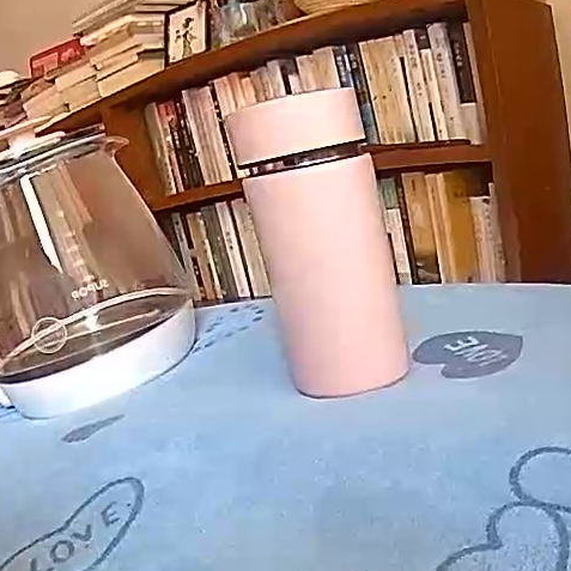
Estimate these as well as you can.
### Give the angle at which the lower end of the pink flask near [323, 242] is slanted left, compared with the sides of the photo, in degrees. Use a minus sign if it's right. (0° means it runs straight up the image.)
-13

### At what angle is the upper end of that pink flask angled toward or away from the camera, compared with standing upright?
1° toward

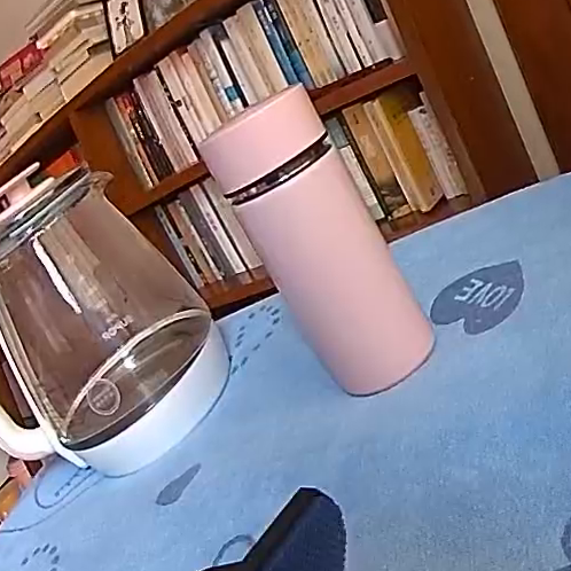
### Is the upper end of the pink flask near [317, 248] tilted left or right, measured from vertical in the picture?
left

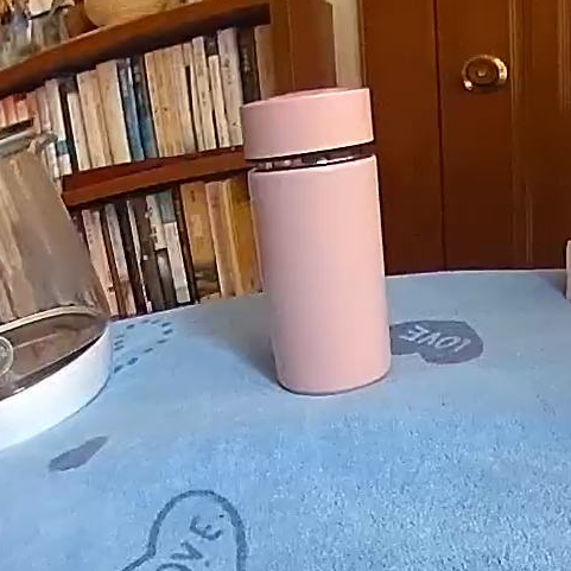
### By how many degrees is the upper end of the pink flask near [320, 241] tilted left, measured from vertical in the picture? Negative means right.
6

